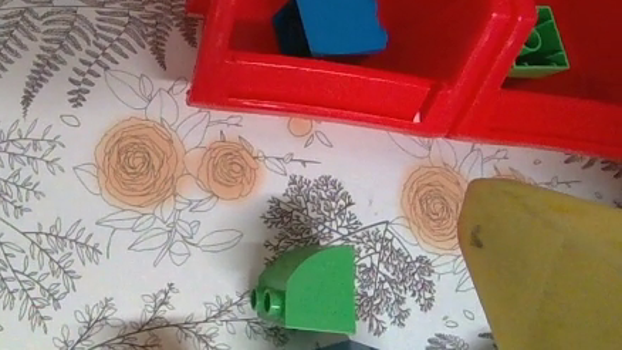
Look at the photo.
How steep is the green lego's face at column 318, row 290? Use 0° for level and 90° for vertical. 1 deg
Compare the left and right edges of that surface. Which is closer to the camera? left
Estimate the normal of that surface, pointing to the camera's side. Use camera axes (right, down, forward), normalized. [0.40, -0.10, -0.91]
